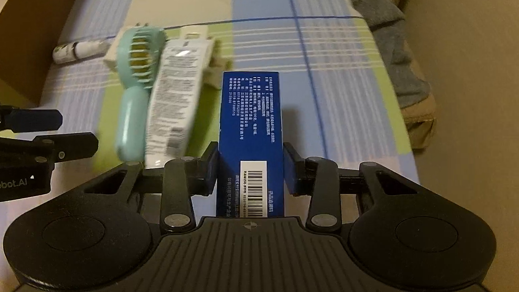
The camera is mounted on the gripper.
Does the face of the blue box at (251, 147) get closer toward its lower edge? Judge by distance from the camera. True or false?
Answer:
True.
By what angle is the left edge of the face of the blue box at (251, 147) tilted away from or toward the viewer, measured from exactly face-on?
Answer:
1 deg toward the viewer.
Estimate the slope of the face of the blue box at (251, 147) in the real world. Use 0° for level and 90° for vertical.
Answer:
2 deg.
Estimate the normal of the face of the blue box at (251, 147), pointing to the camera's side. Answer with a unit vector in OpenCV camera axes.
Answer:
[0.04, -0.28, -0.96]
